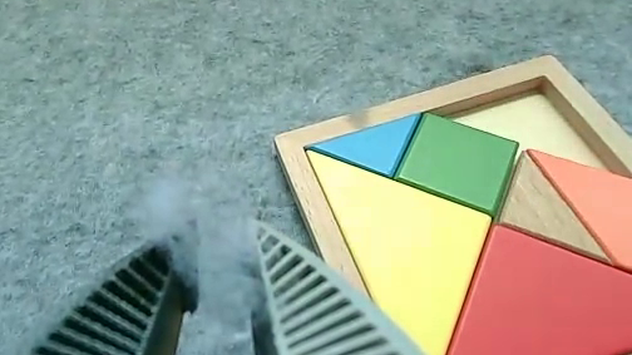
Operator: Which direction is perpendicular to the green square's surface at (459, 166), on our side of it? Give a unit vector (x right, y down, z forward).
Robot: [0.00, -0.57, -0.82]
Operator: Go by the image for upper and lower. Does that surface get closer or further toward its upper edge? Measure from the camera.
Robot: Further
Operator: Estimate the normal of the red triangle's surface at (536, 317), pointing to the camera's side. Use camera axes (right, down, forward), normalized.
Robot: [0.01, -0.56, -0.83]
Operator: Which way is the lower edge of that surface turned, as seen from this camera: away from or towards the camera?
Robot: Towards
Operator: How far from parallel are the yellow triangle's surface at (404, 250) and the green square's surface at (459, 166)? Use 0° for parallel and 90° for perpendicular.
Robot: 0°
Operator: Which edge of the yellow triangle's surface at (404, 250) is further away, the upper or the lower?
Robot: Upper
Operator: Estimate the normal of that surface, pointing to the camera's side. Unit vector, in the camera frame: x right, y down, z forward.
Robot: [-0.01, -0.56, -0.83]
